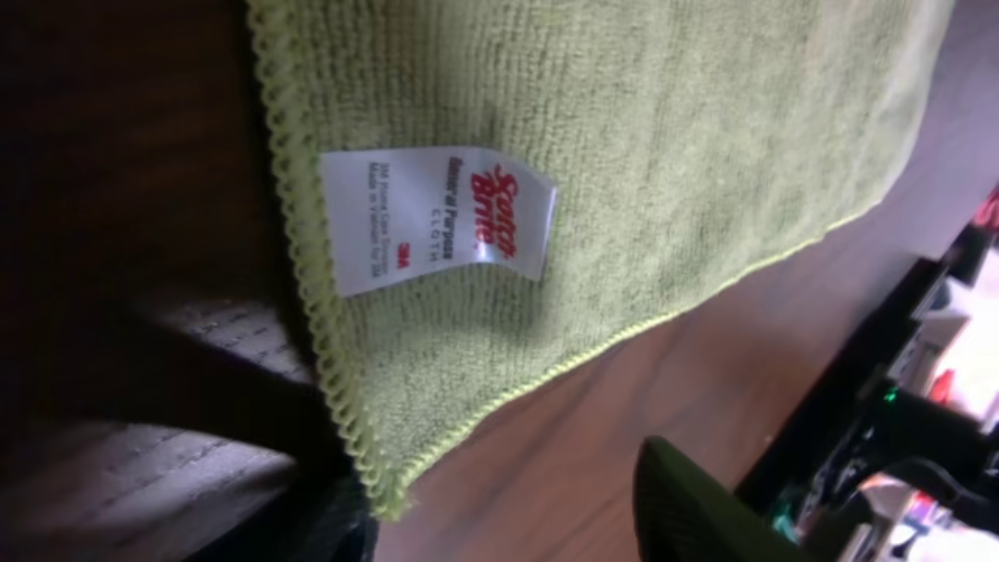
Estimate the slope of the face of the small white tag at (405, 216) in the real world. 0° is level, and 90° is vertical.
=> 2°
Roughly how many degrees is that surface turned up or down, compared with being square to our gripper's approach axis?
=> 0°
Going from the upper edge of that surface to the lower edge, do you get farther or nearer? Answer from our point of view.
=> Farther
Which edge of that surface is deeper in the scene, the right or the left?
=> Right
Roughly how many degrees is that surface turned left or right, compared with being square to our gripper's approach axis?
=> 38° right
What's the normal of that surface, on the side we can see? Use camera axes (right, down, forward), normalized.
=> [0.61, 0.35, -0.71]
